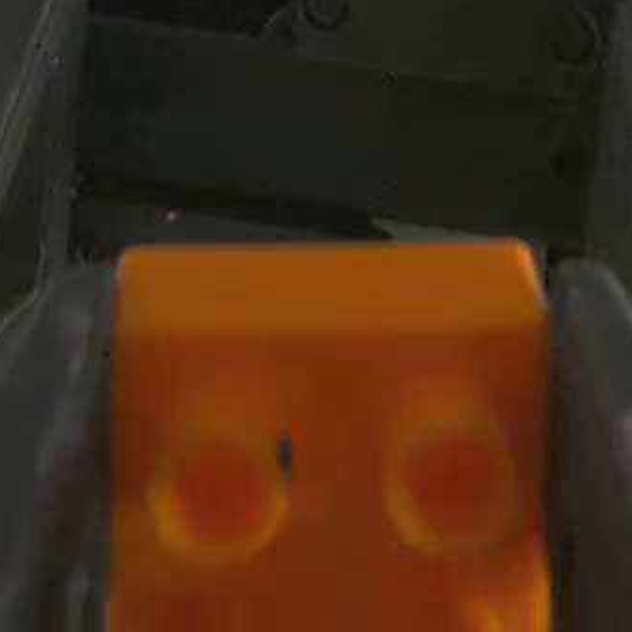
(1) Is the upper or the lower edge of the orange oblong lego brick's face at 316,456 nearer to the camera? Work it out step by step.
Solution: Normal (right, down, forward): (-0.05, 0.43, -0.90)
Result: The upper edge.
